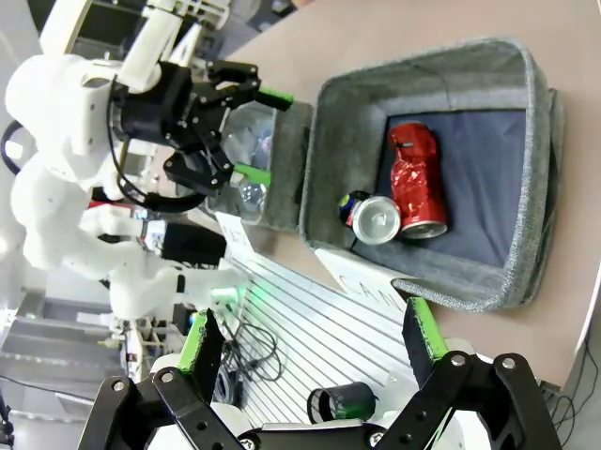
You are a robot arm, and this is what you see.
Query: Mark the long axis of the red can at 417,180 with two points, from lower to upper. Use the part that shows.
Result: 423,238 and 408,123
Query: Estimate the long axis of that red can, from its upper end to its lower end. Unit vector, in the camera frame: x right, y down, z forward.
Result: (0.03, 0.97, -0.22)
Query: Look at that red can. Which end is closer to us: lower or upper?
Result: The lower end.
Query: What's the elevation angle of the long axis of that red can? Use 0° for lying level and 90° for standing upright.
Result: 3 deg.
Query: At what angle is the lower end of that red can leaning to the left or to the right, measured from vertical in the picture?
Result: To the right by 8 deg.
